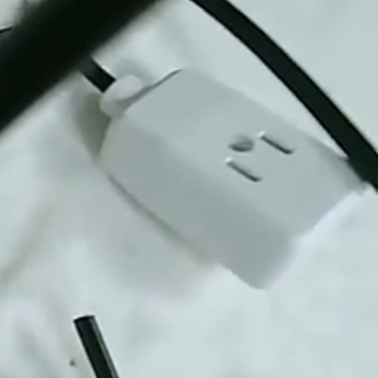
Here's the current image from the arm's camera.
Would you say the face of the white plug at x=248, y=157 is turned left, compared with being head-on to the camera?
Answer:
No.
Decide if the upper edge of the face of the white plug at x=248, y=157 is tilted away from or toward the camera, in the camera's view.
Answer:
Away from the camera.
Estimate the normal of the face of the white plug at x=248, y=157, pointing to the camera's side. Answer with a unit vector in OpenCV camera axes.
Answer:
x=0.25, y=-0.62, z=-0.74
